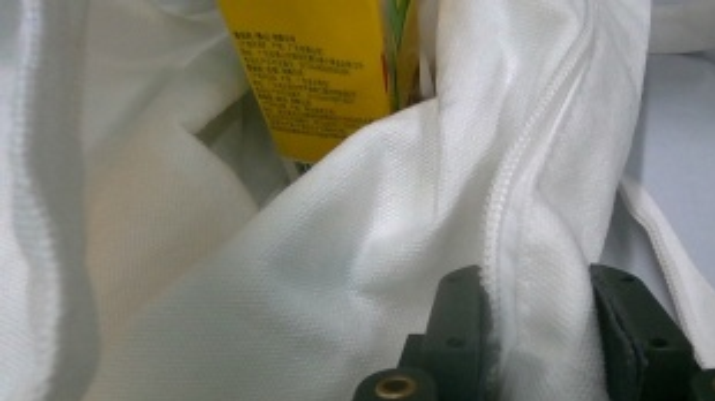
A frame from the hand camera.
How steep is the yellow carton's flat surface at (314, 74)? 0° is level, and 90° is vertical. 89°
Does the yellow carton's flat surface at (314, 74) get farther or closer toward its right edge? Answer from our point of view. closer
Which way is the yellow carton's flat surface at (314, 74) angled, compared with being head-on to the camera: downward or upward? downward
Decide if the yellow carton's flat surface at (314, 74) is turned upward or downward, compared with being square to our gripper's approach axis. downward
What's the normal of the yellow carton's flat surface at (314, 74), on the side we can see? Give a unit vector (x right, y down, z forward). (-0.22, 0.77, -0.60)
